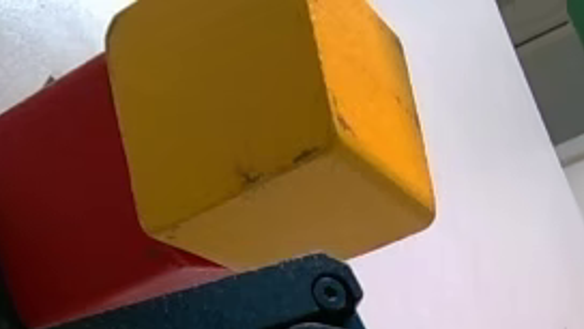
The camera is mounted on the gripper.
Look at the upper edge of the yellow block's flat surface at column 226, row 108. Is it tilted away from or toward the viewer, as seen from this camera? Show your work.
Normal (right, down, forward): x=-0.49, y=-0.31, z=-0.81
Result: away

